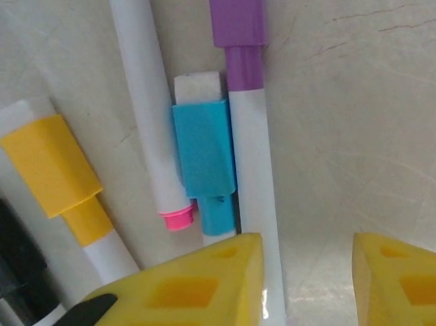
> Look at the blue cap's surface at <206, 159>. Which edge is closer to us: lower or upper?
Upper.
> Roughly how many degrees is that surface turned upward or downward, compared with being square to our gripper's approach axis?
Up by 19 degrees.
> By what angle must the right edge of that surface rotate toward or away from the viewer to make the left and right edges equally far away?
Turn it away from the viewer by 17 degrees.
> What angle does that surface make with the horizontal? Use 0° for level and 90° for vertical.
1 degree.
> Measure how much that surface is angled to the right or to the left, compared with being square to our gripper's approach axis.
Left by 2 degrees.
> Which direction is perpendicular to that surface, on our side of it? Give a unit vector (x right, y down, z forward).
[-0.25, 0.26, -0.93]
